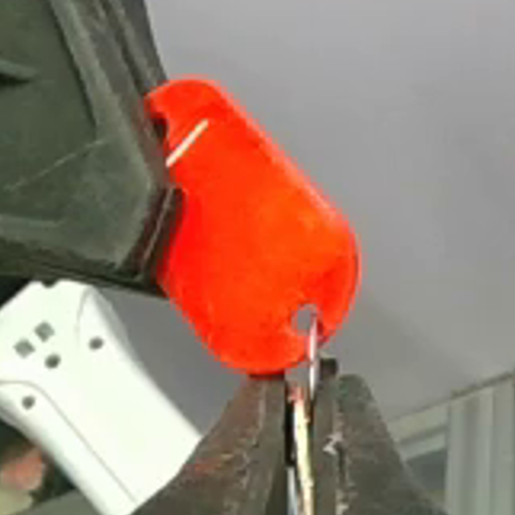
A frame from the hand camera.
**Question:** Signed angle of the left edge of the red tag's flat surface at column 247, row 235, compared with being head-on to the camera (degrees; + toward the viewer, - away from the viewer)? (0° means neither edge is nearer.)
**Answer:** -38

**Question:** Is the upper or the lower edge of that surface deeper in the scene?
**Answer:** upper

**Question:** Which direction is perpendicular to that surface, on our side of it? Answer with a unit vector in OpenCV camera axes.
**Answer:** [-0.57, -0.34, -0.75]

